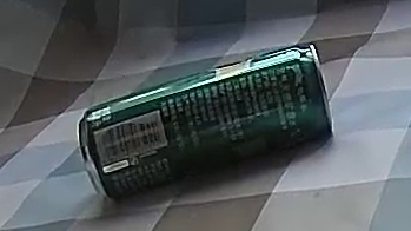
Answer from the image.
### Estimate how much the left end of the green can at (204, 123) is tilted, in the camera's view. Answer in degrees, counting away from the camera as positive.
4

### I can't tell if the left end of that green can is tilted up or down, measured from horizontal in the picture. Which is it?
Down

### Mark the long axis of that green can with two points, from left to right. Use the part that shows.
(85, 165) and (324, 86)

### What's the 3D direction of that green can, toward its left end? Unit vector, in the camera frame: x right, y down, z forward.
[-0.95, 0.29, 0.06]

